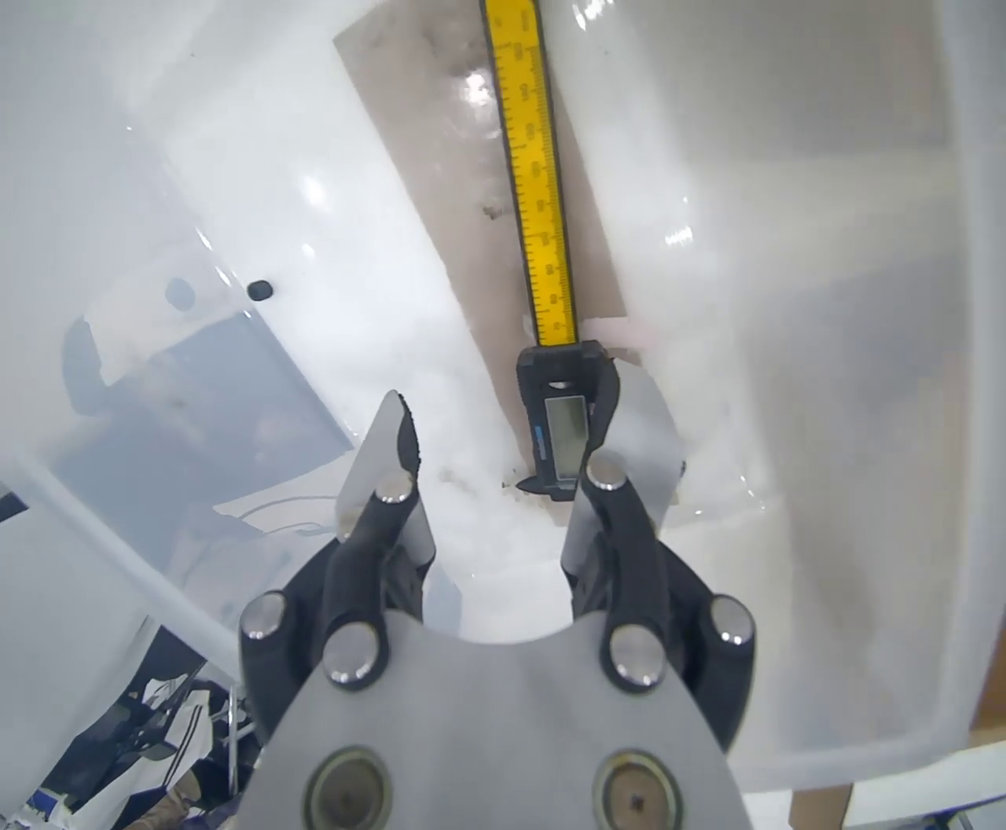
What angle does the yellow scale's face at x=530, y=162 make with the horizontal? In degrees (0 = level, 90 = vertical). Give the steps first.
Normal (right, down, forward): (-0.06, 0.52, -0.85)
Up: (-0.14, 0.52, -0.84)
Result: 5°

